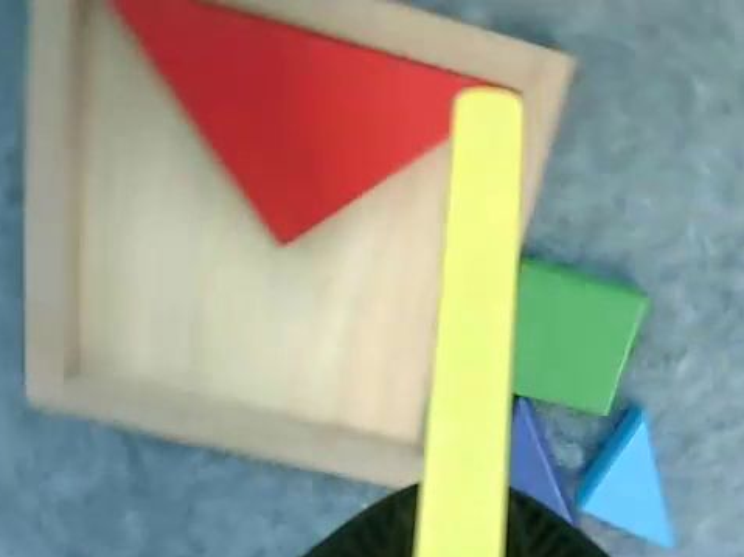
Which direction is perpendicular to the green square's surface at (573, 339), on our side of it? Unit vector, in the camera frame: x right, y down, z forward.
(-0.22, 0.25, -0.94)
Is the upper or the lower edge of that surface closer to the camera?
the upper edge
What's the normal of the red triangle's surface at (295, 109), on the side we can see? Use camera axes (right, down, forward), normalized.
(-0.20, 0.22, -0.96)
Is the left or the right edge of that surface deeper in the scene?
the left edge
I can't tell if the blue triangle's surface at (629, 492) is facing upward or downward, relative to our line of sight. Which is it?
downward
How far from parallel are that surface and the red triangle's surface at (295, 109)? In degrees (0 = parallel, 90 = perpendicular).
7 degrees
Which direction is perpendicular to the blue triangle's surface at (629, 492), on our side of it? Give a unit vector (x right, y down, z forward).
(-0.09, 0.20, -0.98)
